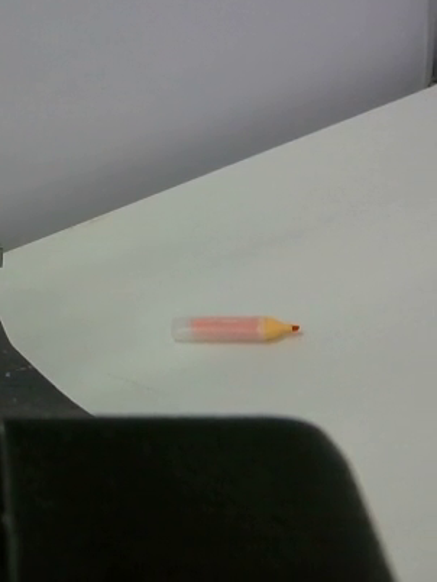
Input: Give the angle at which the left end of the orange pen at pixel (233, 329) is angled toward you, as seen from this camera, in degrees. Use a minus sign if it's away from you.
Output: -8
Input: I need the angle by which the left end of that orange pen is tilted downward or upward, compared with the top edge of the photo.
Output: 0°
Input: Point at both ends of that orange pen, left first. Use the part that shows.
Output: (172, 330) and (299, 329)
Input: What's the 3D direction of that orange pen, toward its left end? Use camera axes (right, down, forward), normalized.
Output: (-0.99, 0.06, 0.16)
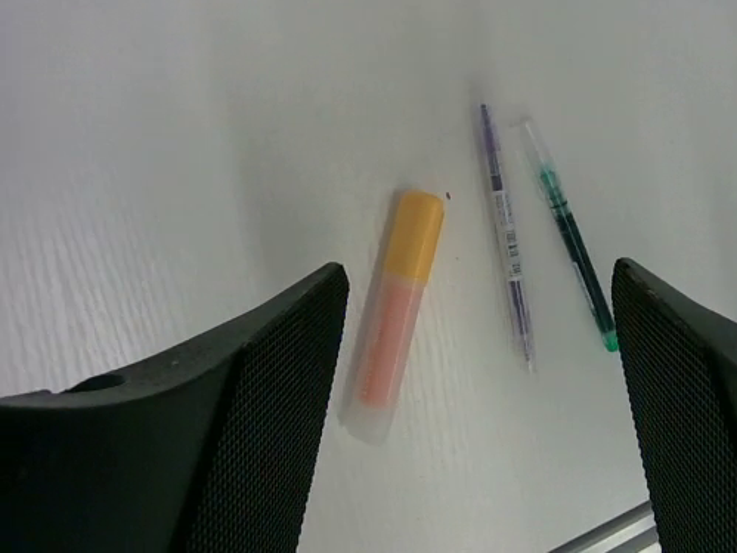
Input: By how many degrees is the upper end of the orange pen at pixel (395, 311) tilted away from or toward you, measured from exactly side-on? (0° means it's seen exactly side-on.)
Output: toward by 8°
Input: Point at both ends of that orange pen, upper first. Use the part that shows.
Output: (425, 192) and (364, 441)
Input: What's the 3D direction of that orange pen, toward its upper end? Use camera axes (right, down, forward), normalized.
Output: (0.23, -0.97, -0.08)
